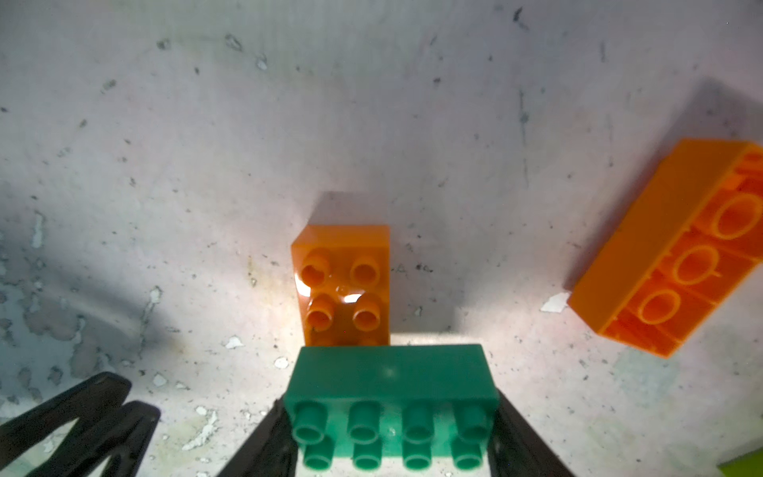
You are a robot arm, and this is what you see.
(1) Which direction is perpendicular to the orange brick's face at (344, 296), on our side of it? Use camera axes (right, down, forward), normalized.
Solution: (0.00, 0.32, -0.95)
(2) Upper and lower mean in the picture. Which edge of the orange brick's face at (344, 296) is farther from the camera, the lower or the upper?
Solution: lower
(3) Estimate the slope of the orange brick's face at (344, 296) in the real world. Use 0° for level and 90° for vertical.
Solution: 4°
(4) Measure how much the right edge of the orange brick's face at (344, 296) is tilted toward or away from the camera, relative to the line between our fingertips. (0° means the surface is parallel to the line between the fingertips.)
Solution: 1° away
